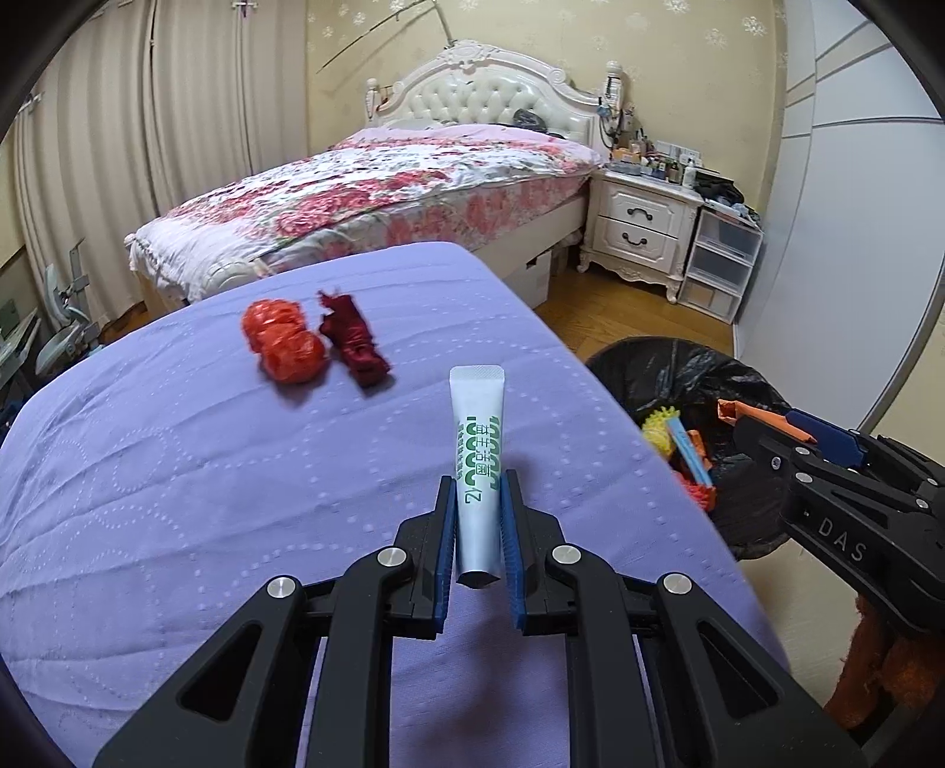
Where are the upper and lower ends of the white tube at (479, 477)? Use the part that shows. (477, 365) and (481, 588)
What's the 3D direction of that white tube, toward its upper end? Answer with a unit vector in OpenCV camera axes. (0.00, -0.74, 0.67)
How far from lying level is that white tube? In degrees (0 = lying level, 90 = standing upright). 5 degrees
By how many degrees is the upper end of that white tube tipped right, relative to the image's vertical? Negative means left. -1
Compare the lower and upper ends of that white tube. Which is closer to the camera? lower
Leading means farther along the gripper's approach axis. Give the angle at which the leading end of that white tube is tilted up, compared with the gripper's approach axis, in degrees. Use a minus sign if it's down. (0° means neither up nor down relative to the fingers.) 35
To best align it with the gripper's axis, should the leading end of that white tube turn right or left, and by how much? turn it right by 1 degree
